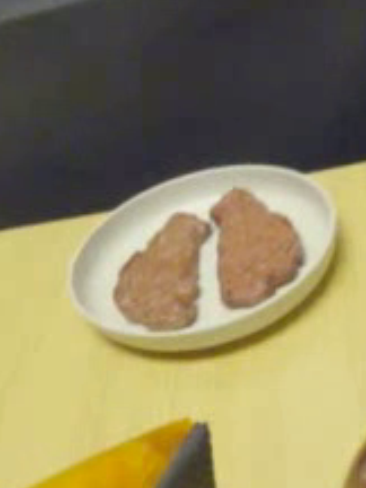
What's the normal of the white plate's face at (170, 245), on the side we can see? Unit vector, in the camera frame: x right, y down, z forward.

x=-0.35, y=-0.74, z=-0.58

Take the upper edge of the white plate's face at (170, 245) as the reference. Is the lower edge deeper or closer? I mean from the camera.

closer

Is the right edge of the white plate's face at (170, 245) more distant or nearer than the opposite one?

nearer

